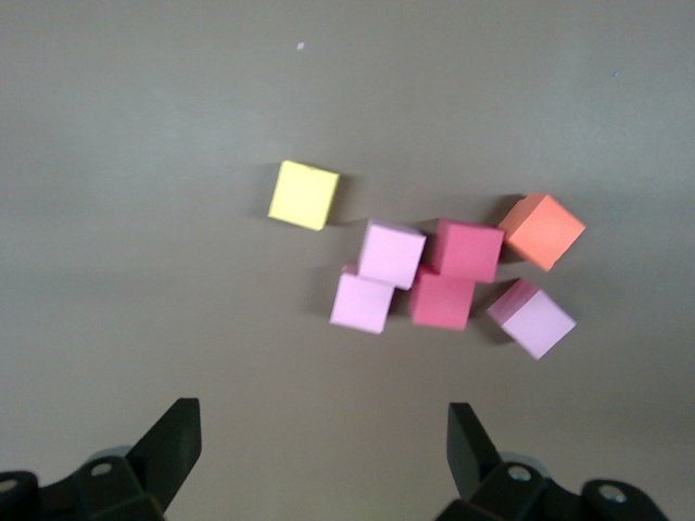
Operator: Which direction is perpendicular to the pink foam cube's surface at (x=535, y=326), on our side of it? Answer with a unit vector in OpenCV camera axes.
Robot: x=-0.01, y=0.21, z=-0.98
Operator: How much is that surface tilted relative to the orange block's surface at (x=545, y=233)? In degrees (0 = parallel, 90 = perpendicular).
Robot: 1°
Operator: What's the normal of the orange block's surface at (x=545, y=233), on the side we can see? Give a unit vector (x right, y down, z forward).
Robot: x=-0.03, y=0.22, z=-0.98
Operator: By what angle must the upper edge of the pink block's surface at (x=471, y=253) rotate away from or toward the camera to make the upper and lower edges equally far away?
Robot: turn it away from the camera by 11°
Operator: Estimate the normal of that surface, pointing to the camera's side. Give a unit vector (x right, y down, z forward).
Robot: x=-0.01, y=0.20, z=-0.98
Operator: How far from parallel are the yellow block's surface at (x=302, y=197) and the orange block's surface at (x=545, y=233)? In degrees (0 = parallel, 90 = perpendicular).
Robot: 1°
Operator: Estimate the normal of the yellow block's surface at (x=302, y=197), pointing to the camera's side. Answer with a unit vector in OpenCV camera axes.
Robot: x=-0.01, y=0.21, z=-0.98
